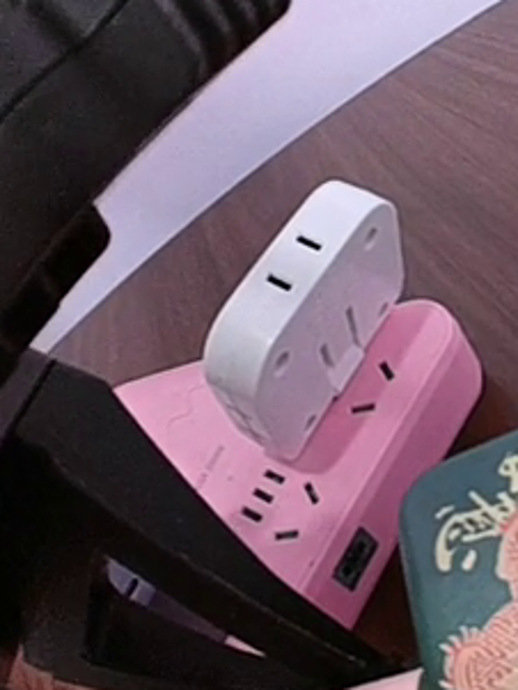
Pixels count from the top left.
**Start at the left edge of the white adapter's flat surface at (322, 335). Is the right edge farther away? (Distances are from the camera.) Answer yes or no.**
yes

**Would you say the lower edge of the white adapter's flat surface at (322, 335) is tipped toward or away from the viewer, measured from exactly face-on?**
away from the viewer

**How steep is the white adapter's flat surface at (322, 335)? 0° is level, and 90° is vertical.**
62 degrees

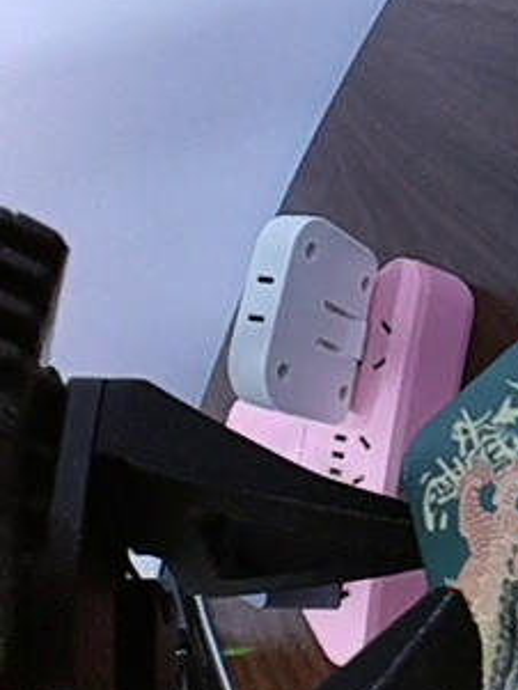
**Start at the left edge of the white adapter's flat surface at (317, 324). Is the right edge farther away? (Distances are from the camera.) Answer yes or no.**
yes

